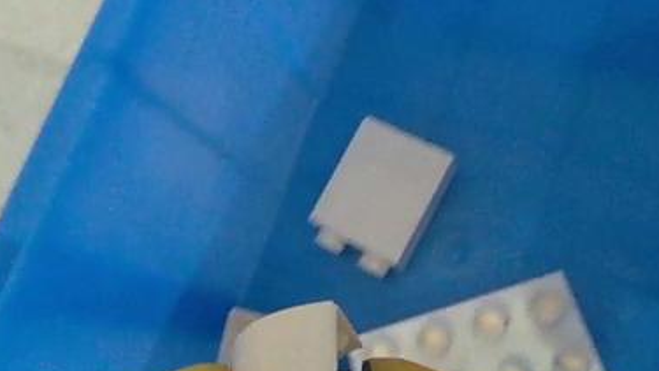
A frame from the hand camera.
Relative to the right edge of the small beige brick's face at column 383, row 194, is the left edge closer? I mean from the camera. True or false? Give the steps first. Normal (right, down, forward): (-0.25, -0.25, -0.94)
Result: False
